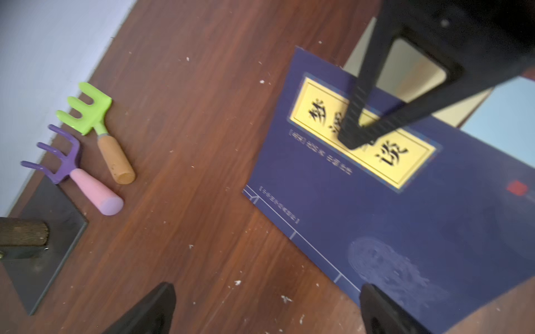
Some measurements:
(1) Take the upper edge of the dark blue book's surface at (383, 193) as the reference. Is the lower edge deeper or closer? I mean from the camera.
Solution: deeper
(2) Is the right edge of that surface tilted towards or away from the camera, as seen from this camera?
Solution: towards
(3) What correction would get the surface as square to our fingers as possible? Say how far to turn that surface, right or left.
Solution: turn it right by 40 degrees
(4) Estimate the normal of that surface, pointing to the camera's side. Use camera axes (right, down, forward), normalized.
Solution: (-0.65, 0.21, -0.73)
